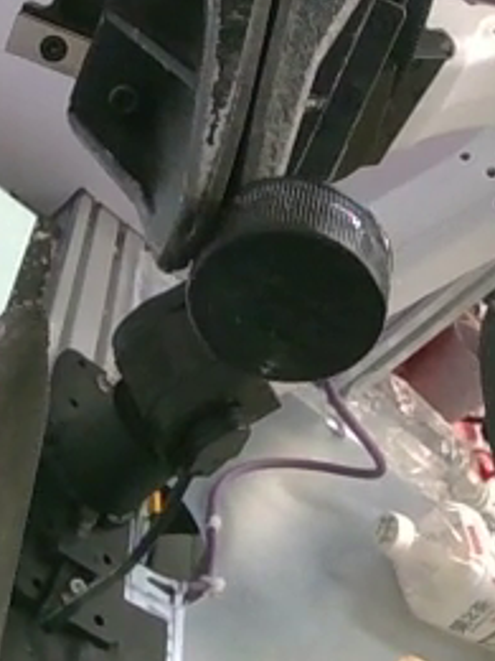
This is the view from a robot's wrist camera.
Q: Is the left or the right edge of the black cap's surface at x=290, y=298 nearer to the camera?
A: right
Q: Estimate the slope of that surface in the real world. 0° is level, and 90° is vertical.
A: 80 degrees
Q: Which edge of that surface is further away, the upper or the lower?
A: lower
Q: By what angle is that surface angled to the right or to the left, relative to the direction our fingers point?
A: left by 8 degrees
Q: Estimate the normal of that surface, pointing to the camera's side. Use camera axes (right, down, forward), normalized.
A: [-0.15, 0.63, -0.76]
